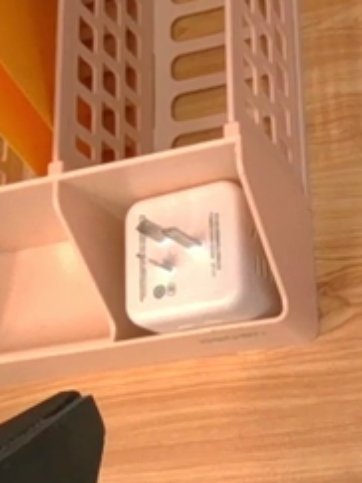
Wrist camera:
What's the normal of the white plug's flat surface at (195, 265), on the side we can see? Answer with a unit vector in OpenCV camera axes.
(-0.49, -0.26, -0.83)
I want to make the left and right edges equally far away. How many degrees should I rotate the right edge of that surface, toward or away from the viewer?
turn it away from the viewer by 29°
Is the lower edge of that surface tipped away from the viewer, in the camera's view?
no
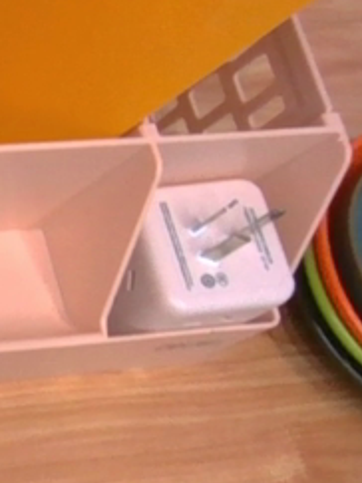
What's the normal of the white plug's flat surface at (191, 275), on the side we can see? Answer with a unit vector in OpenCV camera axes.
(0.59, -0.42, -0.69)
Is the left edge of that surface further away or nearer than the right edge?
nearer
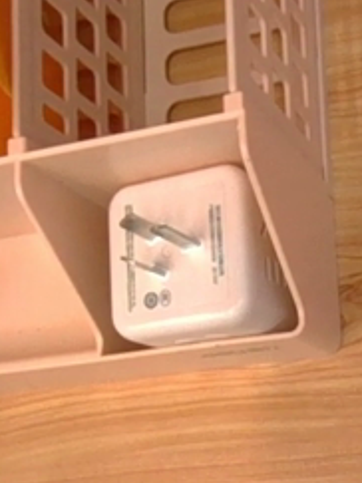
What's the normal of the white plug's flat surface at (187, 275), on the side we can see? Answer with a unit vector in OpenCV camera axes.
(-0.51, -0.22, -0.83)
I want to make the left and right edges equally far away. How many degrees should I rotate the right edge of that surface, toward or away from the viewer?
turn it away from the viewer by 31°
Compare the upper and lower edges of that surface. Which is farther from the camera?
upper
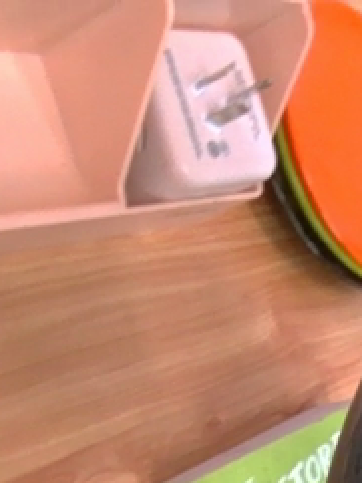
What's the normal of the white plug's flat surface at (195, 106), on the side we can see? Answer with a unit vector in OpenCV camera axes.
(0.67, -0.22, -0.71)
